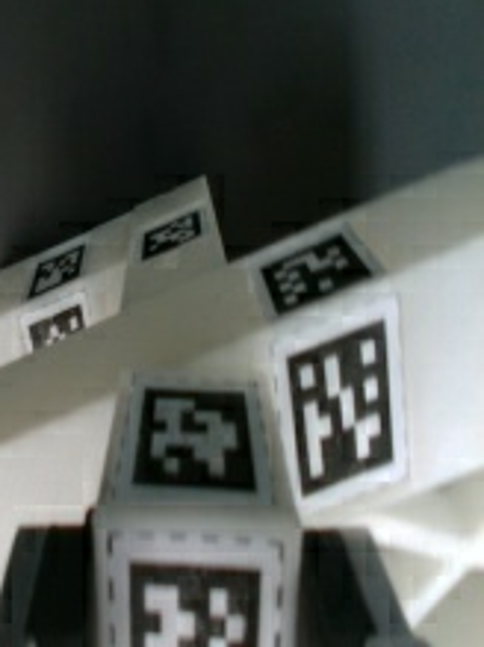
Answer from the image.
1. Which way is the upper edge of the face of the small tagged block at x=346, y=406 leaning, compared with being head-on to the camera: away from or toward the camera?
Toward
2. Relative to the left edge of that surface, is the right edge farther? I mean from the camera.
Yep
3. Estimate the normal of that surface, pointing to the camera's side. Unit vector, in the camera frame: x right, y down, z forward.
x=0.18, y=0.30, z=-0.94
